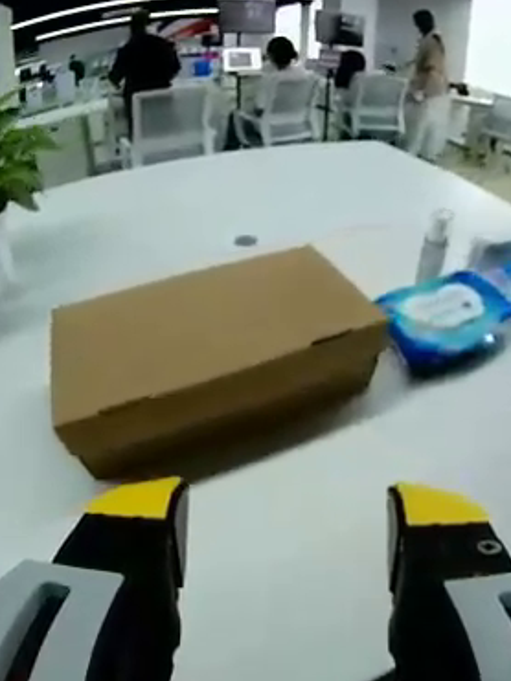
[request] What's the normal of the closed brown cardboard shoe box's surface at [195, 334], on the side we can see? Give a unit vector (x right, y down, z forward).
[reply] [-0.04, -0.73, -0.68]
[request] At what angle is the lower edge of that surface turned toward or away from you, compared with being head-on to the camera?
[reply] 49 degrees toward me
